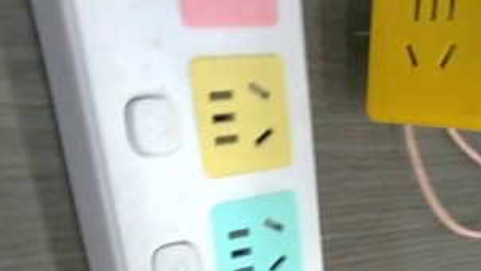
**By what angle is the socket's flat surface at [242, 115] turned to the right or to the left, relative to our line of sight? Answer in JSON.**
{"direction": "right", "degrees": 32}

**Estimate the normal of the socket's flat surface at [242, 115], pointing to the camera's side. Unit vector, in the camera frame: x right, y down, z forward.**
[0.53, -0.05, -0.85]

